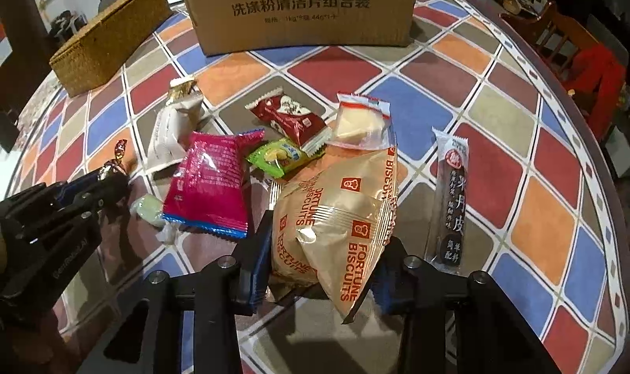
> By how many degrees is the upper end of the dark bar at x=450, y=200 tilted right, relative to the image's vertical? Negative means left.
5
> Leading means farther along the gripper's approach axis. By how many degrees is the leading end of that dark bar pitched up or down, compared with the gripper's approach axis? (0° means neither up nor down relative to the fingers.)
up by 41 degrees
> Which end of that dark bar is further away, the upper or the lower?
the upper end
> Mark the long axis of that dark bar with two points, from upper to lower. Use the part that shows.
x=452, y=128 and x=440, y=271
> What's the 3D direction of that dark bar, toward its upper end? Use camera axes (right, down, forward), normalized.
[0.34, -0.85, 0.41]
